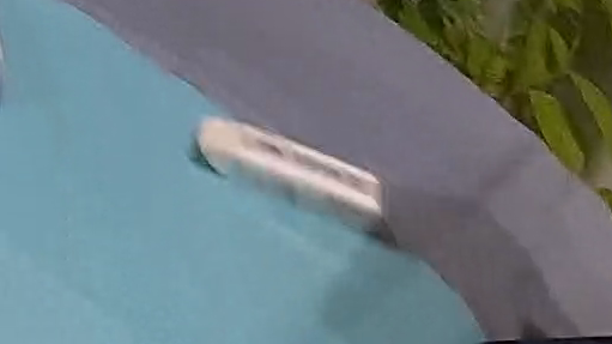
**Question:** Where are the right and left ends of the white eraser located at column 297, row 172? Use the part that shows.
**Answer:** column 396, row 215 and column 195, row 133

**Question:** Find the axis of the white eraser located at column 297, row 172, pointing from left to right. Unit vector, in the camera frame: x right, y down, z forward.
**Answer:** (0.93, 0.34, 0.13)

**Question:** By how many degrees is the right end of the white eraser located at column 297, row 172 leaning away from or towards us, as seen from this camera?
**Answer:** Away from us by 7 degrees

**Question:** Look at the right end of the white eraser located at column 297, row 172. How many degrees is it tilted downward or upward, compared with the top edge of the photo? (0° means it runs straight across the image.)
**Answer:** Downward by 22 degrees

